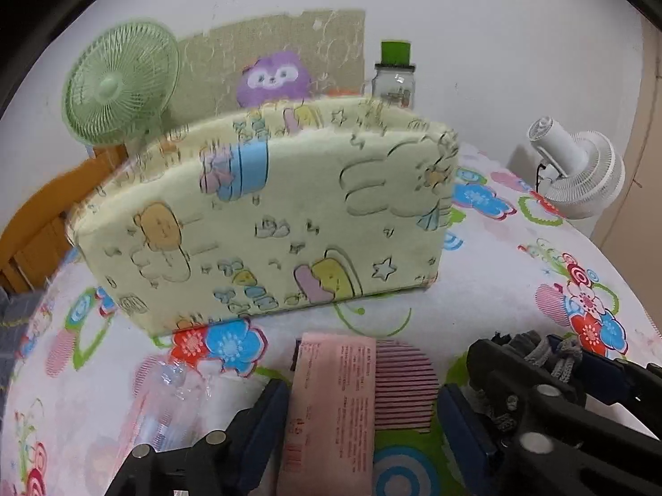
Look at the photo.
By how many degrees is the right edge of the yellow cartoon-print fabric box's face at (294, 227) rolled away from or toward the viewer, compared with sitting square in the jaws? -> away by 15 deg
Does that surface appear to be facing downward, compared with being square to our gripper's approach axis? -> yes
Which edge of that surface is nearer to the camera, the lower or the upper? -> upper
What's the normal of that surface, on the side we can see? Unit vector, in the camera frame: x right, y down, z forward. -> [0.18, 0.60, -0.78]
